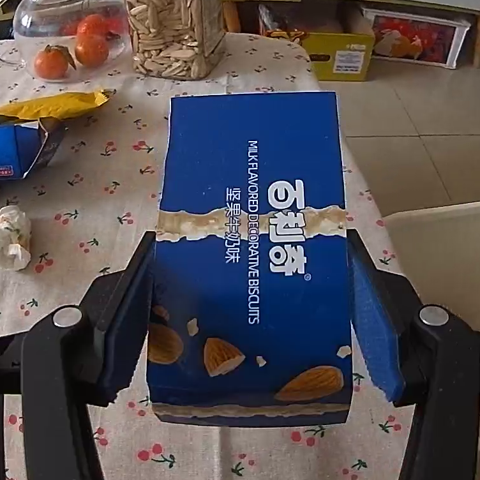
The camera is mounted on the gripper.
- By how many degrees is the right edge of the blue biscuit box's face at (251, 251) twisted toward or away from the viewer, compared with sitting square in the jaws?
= Toward the viewer by 5 deg
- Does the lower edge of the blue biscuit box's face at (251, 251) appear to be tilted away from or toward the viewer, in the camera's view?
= Toward the viewer
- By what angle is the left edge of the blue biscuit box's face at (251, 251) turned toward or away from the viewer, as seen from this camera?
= Away from the viewer by 4 deg
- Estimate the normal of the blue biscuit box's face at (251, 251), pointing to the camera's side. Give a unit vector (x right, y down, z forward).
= [-0.09, -0.29, -0.95]
